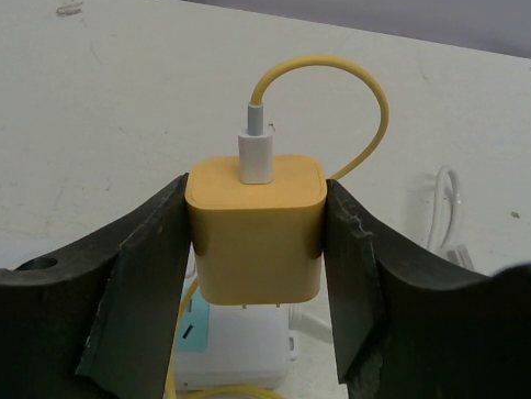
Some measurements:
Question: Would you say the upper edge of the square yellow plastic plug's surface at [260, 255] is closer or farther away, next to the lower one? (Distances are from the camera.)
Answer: closer

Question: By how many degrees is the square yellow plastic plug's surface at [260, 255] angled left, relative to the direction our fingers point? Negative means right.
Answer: -1

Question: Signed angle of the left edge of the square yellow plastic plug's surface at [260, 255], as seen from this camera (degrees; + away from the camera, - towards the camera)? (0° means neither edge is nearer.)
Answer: 1

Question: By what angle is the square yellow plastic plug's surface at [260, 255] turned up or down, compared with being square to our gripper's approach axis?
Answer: up by 20 deg

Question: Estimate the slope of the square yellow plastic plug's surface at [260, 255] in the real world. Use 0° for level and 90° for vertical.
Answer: 72 deg

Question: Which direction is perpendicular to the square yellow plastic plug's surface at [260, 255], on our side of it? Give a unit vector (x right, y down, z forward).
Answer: x=0.00, y=0.63, z=-0.78

